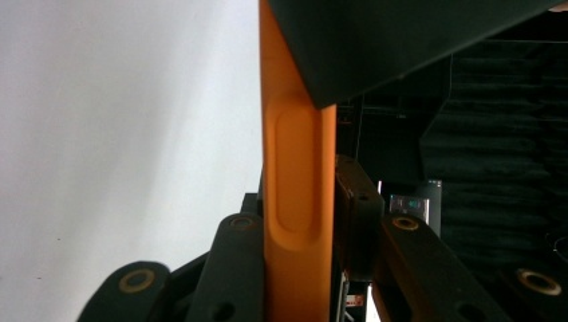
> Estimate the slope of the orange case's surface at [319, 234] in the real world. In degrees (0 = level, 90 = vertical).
74°
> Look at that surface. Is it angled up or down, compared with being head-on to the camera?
down
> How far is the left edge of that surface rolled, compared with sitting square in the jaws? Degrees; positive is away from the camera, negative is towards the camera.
1
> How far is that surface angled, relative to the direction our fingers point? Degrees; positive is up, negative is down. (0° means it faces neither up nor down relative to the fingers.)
7
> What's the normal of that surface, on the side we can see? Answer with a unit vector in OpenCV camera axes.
(-0.01, 0.19, -0.98)
